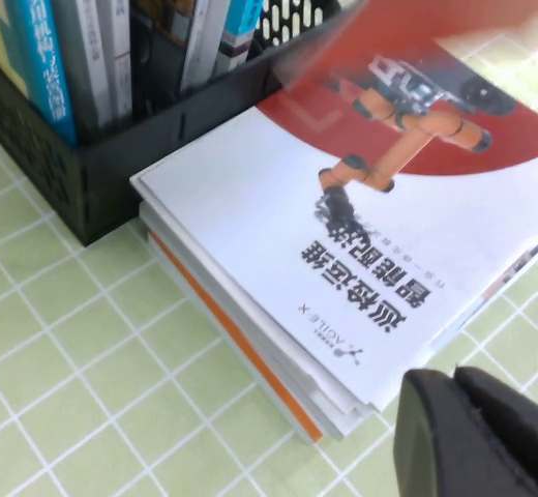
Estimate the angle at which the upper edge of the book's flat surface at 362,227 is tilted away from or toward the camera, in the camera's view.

36° away

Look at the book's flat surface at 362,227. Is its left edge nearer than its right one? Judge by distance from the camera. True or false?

True

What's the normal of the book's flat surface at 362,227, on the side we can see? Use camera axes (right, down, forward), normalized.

(0.13, -0.54, -0.83)

